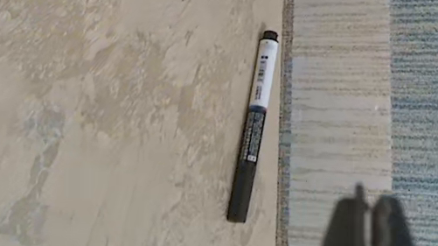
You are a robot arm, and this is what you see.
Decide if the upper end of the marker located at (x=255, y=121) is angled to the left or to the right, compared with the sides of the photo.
right
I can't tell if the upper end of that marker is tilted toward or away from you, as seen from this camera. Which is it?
away
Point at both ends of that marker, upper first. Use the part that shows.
(x=272, y=30) and (x=236, y=222)
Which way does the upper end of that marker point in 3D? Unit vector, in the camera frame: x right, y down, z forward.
x=0.19, y=-0.95, z=0.25
